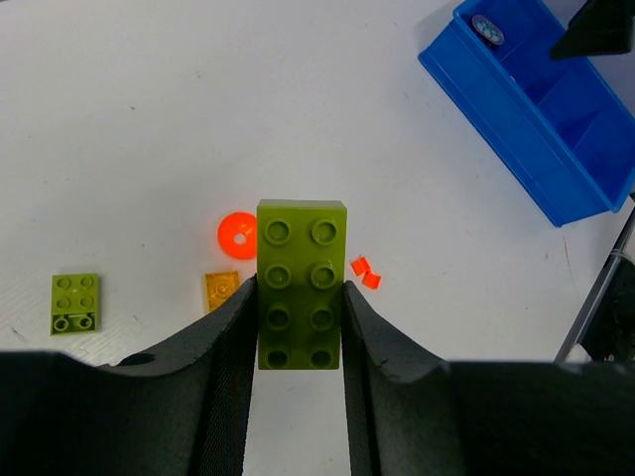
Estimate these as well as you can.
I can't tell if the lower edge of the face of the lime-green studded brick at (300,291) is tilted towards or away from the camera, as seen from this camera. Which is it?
Away.

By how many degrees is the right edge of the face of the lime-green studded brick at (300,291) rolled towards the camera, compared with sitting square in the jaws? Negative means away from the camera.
-3

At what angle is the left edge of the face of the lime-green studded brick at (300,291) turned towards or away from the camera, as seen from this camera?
1° towards.

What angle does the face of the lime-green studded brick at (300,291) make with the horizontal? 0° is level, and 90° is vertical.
32°.

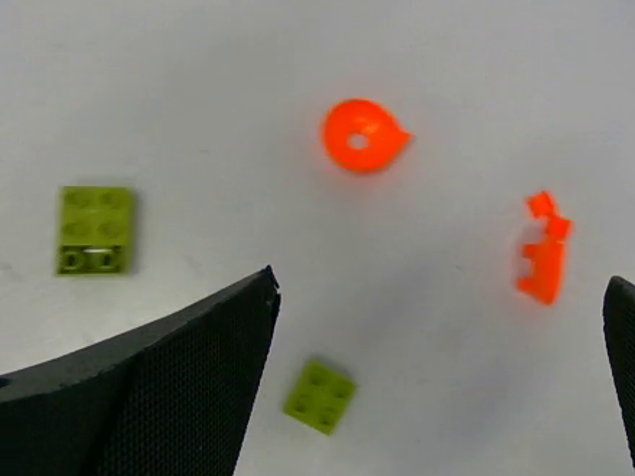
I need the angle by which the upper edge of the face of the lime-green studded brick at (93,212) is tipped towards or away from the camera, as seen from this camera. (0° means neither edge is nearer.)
10° away.

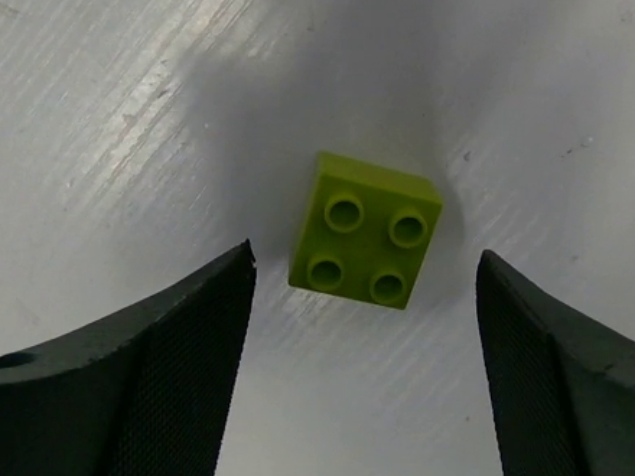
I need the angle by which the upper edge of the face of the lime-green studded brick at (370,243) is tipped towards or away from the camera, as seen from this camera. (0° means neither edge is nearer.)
22° towards.

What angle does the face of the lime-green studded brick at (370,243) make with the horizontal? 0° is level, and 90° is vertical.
3°.

